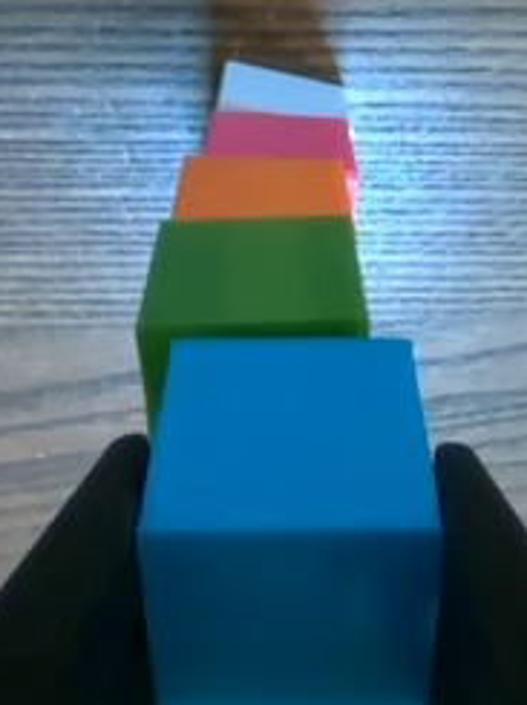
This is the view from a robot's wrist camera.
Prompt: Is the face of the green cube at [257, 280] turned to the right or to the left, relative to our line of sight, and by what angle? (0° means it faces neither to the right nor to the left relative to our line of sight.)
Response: 1 degree left.

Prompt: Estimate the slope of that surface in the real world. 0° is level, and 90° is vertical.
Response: 81 degrees.

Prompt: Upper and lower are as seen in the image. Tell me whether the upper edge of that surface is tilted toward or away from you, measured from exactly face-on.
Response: Away.

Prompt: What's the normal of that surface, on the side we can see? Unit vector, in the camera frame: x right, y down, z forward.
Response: [-0.01, -0.74, -0.67]

